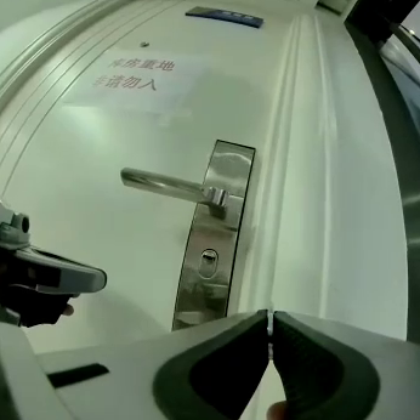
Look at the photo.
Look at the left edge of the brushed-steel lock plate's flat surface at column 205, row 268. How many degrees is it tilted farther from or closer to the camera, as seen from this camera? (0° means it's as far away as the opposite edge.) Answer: Farther by 7°
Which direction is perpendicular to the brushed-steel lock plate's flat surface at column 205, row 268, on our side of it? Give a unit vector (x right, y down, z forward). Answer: x=-0.09, y=-0.32, z=-0.94
